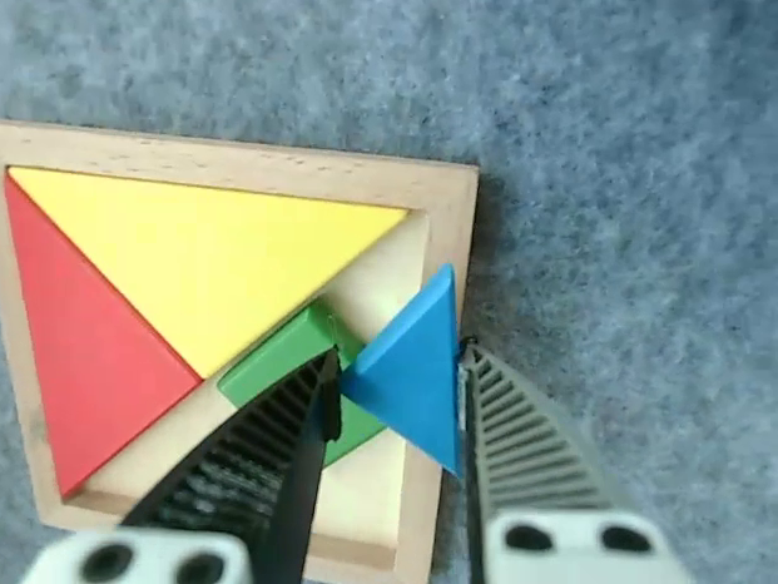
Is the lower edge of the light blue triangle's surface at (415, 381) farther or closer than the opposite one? farther
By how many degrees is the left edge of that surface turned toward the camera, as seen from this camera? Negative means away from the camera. -4
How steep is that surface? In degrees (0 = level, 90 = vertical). 4 degrees
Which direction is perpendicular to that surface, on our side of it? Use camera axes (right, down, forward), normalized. (-0.09, 0.38, -0.92)
